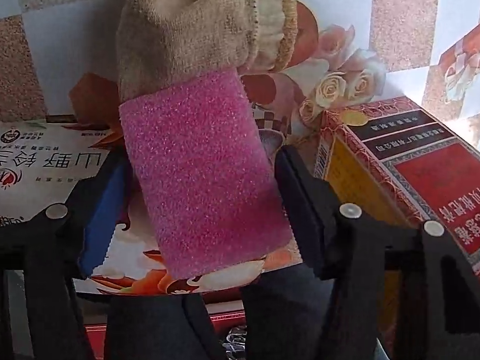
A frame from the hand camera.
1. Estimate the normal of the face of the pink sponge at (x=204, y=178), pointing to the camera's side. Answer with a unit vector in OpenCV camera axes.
[0.14, -0.03, -0.99]
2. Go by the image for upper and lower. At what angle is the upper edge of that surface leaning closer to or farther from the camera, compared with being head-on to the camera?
2° farther.
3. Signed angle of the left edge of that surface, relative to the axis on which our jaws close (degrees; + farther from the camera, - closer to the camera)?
0
